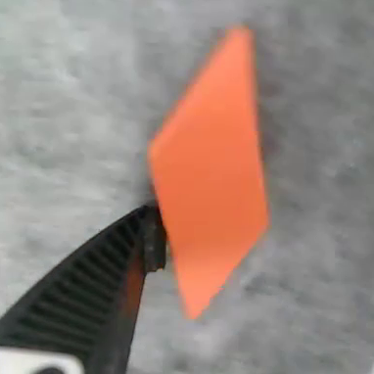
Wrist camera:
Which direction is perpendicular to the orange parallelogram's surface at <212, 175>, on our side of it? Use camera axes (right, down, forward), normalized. [0.01, 0.45, -0.89]
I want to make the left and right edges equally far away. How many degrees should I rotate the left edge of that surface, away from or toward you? turn it 4 degrees away from me
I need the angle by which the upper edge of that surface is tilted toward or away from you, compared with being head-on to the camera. 26 degrees toward me
